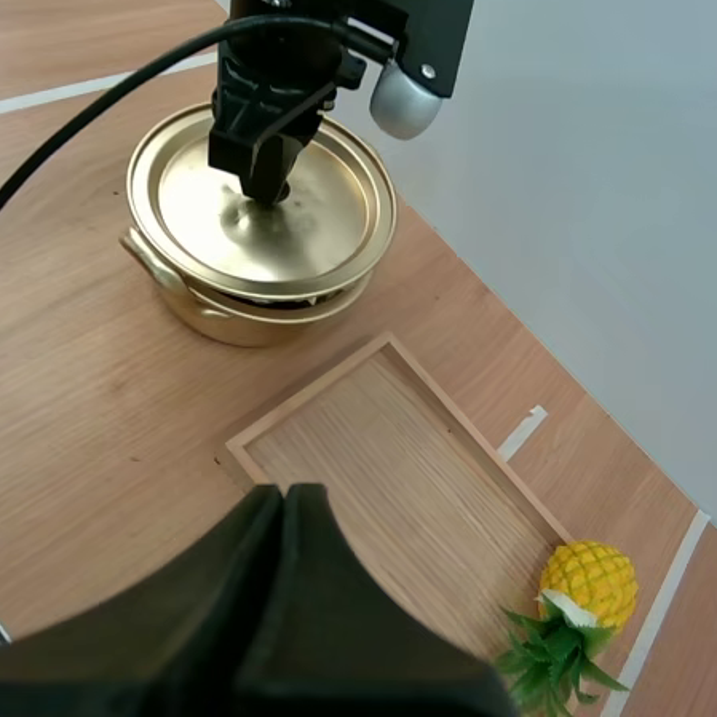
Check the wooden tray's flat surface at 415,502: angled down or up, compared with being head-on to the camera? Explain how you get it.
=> Normal (right, down, forward): x=0.38, y=-0.48, z=-0.79
Result: up
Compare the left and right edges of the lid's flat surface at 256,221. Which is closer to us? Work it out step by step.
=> Normal (right, down, forward): x=0.35, y=-0.44, z=-0.83
Result: the left edge
